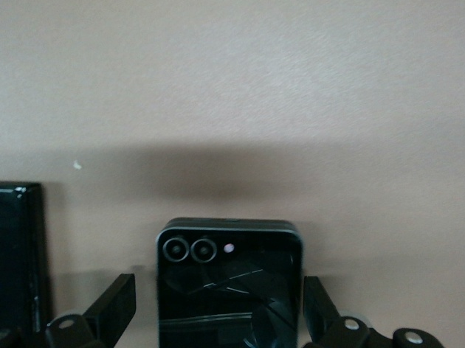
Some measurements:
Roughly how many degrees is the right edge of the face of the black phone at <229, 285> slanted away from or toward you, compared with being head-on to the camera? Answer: 1 degree away
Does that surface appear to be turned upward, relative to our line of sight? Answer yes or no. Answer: no
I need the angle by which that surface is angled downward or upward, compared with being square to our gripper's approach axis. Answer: 4 degrees down
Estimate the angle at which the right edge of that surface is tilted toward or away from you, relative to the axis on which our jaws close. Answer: 2 degrees away
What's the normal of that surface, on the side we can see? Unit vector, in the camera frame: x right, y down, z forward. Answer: (0.02, 0.15, -0.99)
